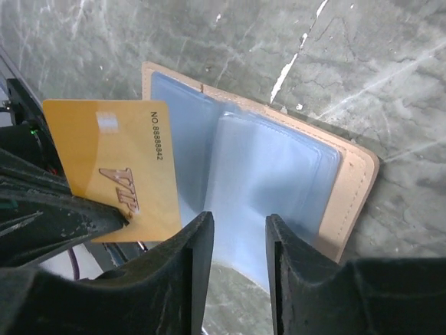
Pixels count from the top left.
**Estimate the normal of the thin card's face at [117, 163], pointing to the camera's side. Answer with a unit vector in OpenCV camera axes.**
(0.00, 0.53, -0.85)

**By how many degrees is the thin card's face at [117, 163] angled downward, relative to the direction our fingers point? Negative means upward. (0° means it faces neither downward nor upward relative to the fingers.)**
-16

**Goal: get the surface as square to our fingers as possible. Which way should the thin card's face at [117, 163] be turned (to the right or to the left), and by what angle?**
turn it left by 5 degrees

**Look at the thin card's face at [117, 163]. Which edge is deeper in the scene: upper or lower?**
lower

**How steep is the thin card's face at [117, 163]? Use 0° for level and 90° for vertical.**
46 degrees

